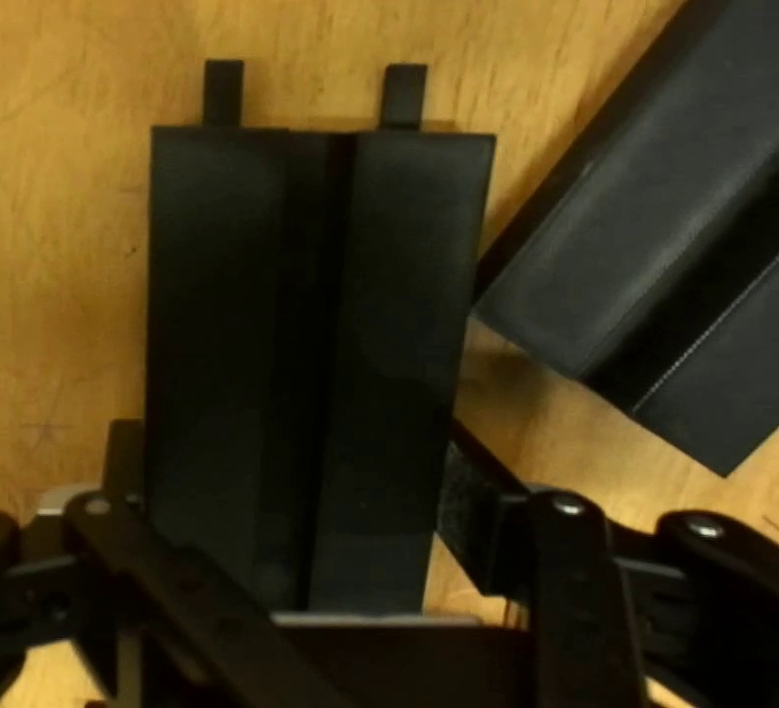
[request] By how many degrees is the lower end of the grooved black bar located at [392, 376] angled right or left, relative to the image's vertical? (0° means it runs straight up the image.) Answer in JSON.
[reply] {"direction": "left", "degrees": 6}
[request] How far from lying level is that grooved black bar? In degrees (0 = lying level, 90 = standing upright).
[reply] 2 degrees.
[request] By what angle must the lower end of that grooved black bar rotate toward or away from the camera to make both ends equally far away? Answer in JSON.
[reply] {"turn": "toward", "degrees": 22}
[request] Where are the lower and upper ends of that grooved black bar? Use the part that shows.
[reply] [367, 621] and [417, 131]
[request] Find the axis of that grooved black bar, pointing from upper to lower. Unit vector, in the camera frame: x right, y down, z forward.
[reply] [-0.09, 0.95, 0.31]
